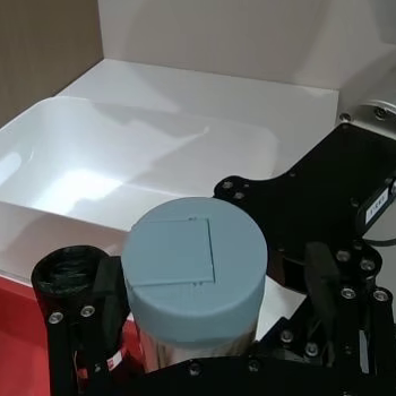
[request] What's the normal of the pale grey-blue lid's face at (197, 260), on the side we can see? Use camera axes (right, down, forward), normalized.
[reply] (-0.07, -0.71, -0.70)
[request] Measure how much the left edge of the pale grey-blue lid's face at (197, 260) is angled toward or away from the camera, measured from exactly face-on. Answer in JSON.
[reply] {"direction": "away", "degrees": 5}
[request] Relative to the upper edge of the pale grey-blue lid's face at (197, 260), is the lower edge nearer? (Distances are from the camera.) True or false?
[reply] true
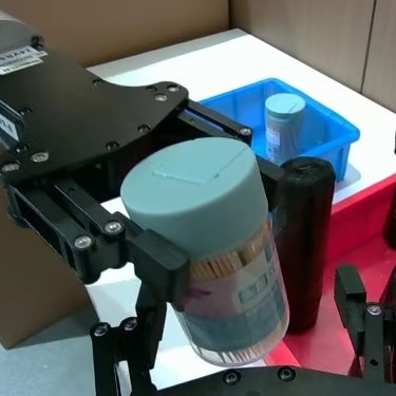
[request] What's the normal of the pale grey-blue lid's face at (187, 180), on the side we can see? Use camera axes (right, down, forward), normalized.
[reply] (-0.29, -0.76, -0.59)
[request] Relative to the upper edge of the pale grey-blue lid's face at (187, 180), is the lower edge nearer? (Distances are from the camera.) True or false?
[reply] true
